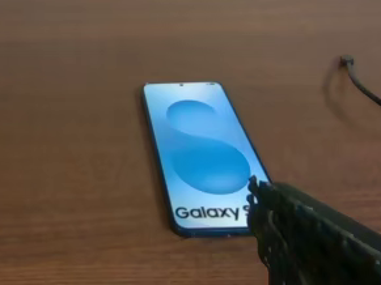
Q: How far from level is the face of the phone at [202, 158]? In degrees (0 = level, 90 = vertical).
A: 1°
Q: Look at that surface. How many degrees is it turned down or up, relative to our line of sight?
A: up by 44°
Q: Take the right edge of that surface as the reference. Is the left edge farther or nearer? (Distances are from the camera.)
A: nearer
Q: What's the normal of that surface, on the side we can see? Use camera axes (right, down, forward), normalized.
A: [0.13, -0.72, -0.69]
